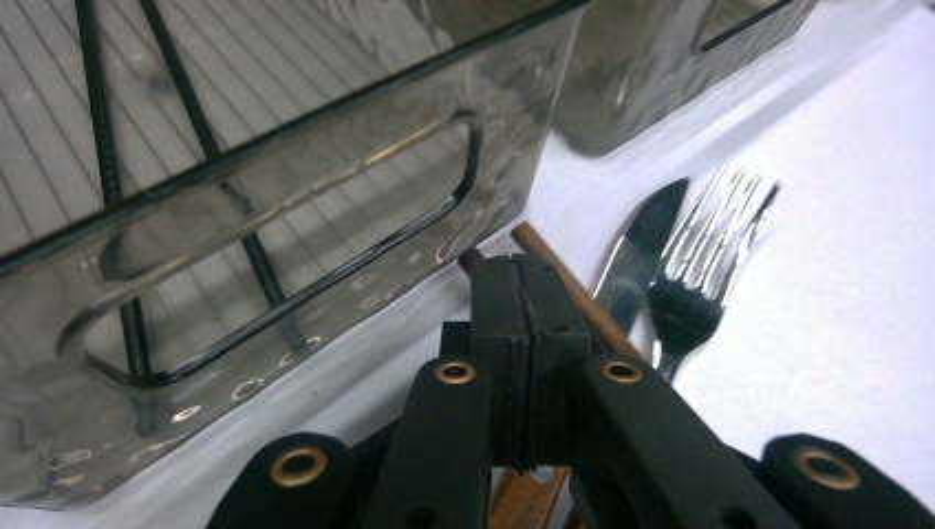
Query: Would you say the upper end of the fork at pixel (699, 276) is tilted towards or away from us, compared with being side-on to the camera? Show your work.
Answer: Ends: upper (742, 170); lower (657, 375)
Axis, lower to upper (right, down, forward): x=0.53, y=-0.69, z=0.50
Result: Away from us.
